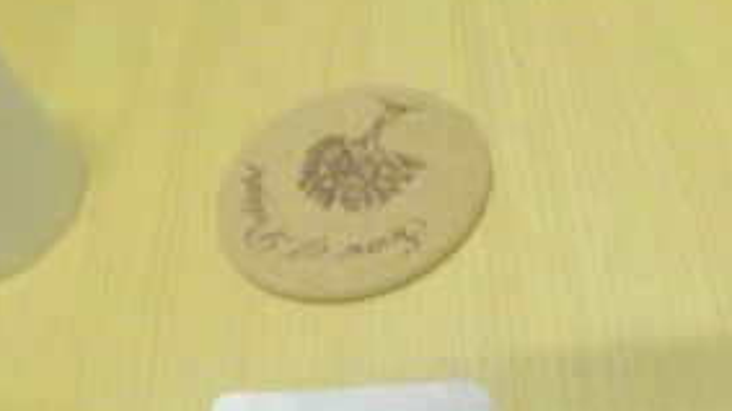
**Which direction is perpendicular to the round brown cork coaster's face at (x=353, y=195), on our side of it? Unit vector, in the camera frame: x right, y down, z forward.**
x=-0.24, y=-0.61, z=-0.76

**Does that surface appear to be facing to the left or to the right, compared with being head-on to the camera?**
left

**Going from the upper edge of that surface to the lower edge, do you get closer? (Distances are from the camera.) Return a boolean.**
true

